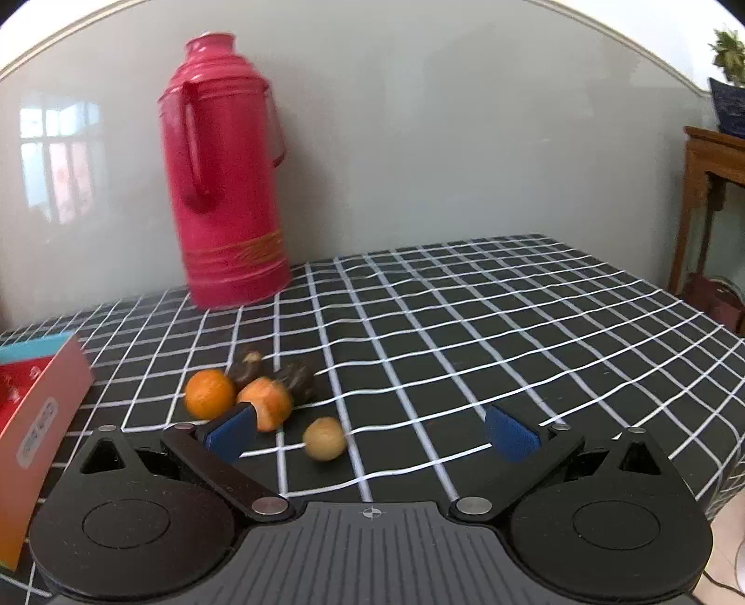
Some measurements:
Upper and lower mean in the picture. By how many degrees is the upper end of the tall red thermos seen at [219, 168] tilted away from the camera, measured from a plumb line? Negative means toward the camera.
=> -2
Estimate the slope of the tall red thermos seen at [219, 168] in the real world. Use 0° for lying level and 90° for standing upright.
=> 88°
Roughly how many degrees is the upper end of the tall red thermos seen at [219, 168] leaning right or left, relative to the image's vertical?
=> 8° left
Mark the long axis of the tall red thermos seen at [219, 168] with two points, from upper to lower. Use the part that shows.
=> [208, 32] and [246, 305]
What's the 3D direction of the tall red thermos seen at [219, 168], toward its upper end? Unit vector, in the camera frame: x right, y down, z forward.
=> (-0.06, -0.89, -0.45)
